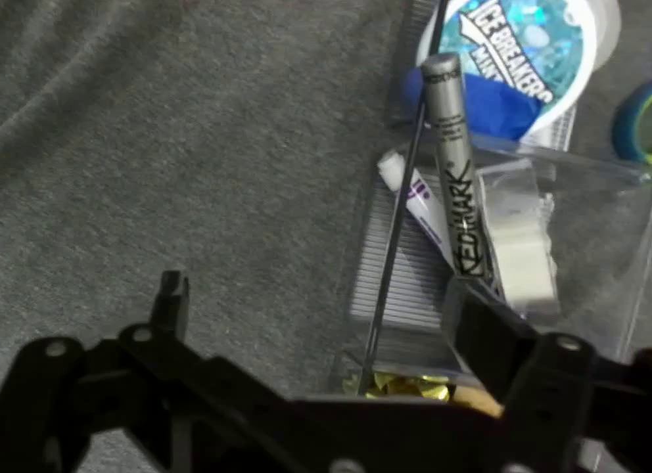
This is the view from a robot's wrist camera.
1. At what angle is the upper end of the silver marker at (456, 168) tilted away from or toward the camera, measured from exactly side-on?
29 deg toward
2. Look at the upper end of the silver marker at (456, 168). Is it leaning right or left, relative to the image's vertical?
left
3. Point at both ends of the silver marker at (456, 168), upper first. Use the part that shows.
(437, 54) and (474, 279)
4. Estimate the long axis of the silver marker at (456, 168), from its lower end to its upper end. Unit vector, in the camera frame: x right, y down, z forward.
(-0.27, -0.81, -0.53)
